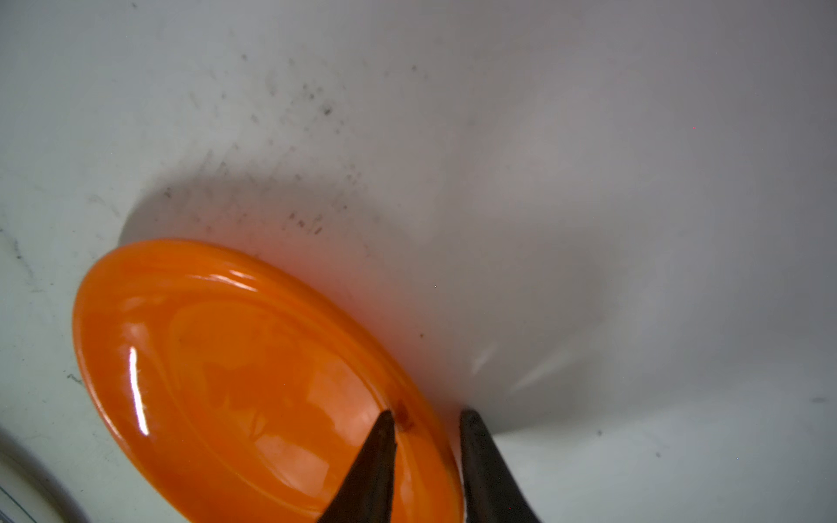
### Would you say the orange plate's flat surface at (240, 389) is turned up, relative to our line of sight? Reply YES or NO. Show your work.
Normal (right, down, forward): [-0.24, 0.37, -0.90]
Result: NO

